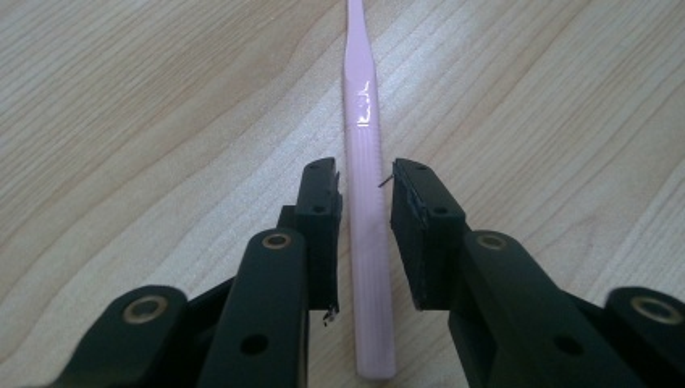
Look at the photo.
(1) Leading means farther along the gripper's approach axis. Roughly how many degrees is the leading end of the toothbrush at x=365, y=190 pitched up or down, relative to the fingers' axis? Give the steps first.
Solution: Ends: upper x=353, y=0; lower x=377, y=379
Axis, lower to upper (right, down, forward): x=-0.05, y=-0.99, z=0.16
Fingers: x=0.00, y=-0.30, z=0.95
Result: 63° up
